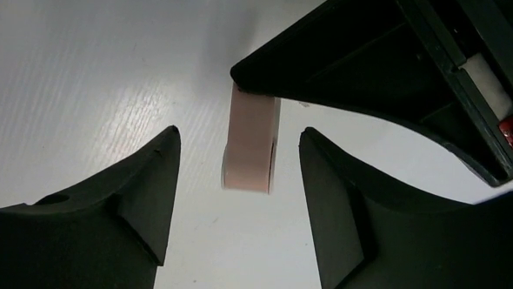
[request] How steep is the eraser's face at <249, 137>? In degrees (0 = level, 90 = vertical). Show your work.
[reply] Normal (right, down, forward): [0.05, 0.07, -1.00]
Up: [0.32, 0.41, -0.86]
Result: 26 deg
